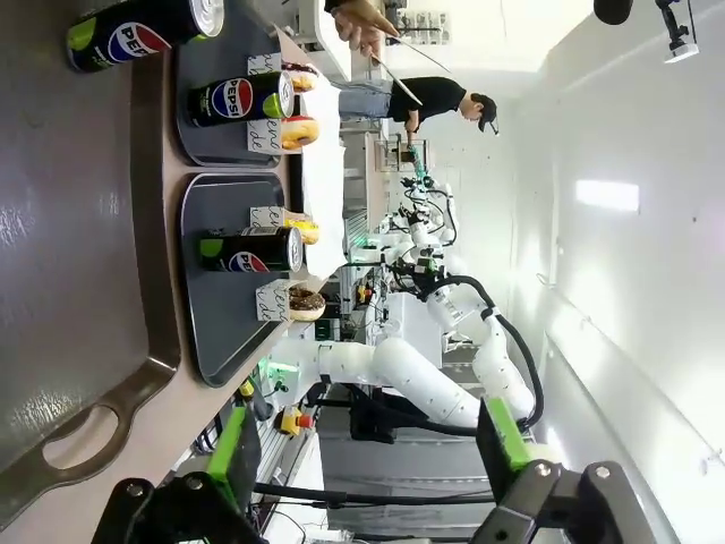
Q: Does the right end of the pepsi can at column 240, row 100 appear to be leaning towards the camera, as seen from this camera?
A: yes
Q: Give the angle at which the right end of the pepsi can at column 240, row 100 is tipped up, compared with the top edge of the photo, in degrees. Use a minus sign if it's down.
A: 10
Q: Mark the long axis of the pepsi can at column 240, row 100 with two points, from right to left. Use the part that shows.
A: column 293, row 92 and column 187, row 111
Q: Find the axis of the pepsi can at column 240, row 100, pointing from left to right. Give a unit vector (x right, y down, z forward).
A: [0.99, -0.01, -0.17]
